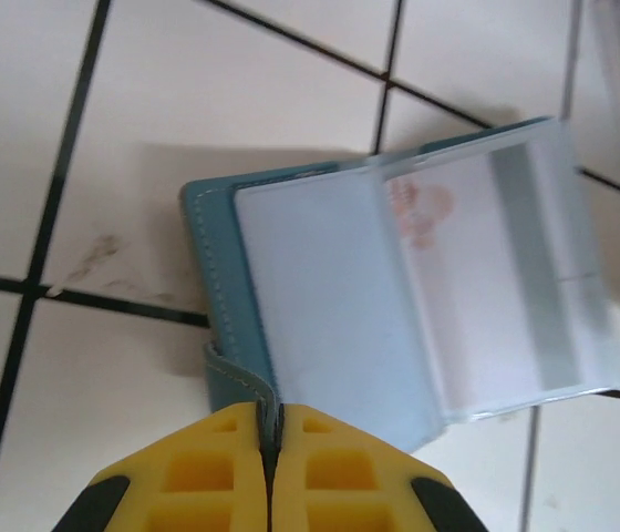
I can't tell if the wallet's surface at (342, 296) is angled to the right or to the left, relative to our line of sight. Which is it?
to the right
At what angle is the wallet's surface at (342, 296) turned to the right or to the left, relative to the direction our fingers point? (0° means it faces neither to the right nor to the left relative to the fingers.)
33 degrees to the right
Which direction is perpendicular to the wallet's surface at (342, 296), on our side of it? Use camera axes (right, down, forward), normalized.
[0.58, -0.03, -0.81]
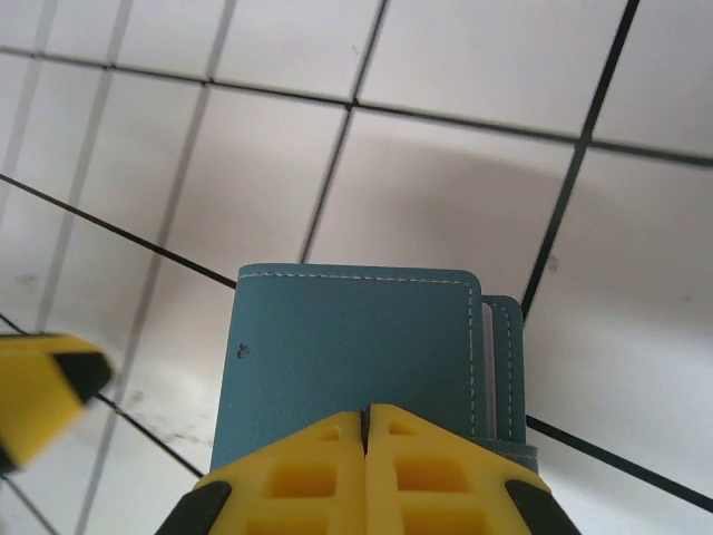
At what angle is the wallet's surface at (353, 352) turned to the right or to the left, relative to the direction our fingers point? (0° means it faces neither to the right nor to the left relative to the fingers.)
6 degrees to the left
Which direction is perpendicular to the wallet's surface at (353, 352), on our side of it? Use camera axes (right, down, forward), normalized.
[-0.09, -0.30, -0.95]
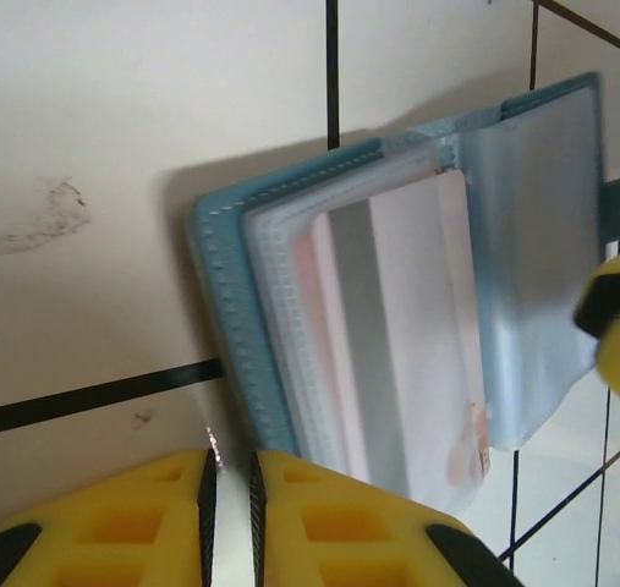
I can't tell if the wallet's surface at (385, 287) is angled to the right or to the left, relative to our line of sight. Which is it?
to the right
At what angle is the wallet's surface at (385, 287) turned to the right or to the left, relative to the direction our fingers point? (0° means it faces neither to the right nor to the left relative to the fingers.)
34 degrees to the right
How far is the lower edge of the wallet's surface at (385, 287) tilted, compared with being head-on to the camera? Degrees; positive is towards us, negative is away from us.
-5
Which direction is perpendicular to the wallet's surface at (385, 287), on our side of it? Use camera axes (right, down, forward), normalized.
[0.66, 0.06, -0.74]
